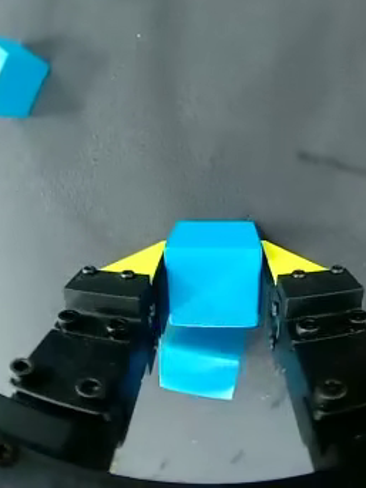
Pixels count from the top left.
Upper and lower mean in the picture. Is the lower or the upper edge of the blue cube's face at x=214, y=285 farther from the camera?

The lower edge.

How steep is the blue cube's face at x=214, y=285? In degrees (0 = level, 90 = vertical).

8 degrees.

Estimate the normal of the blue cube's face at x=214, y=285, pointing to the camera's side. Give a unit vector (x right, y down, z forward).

[-0.16, 0.30, -0.94]

